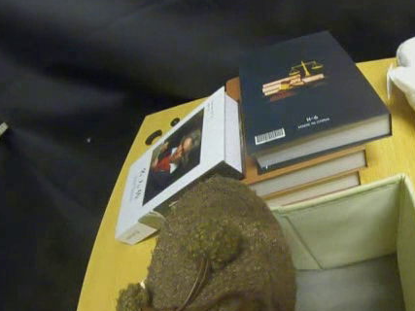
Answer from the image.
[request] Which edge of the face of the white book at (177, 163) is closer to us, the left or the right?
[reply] right
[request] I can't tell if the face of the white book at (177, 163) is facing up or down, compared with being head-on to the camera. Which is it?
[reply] up
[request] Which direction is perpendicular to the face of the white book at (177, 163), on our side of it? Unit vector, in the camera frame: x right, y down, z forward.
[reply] [-0.77, -0.44, -0.46]
